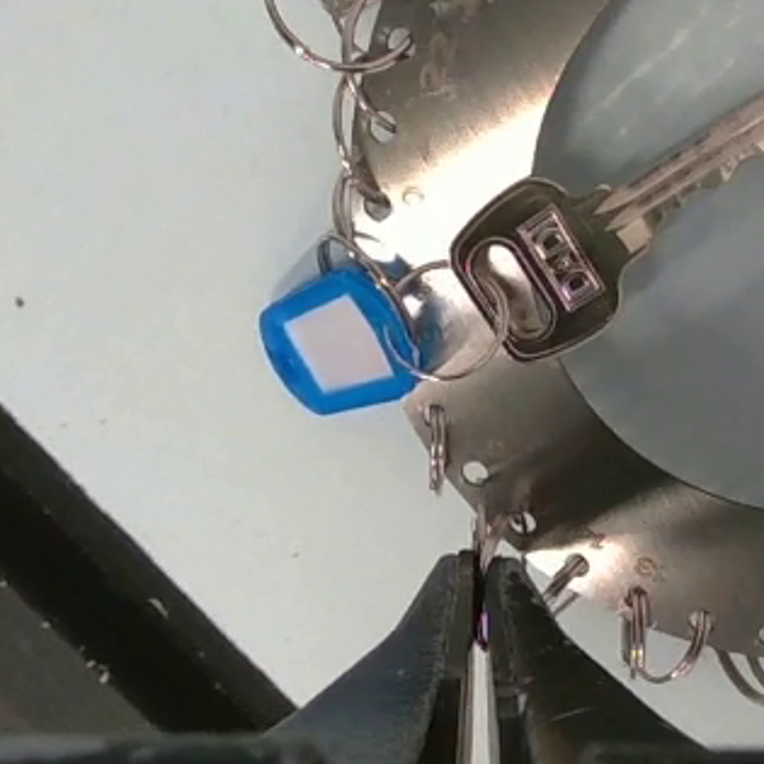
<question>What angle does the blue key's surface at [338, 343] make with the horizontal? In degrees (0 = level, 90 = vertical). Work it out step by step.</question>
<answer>Normal (right, down, forward): (-0.42, 0.43, -0.80)
Up: (-0.40, 0.37, -0.84)
Result: 4 deg</answer>
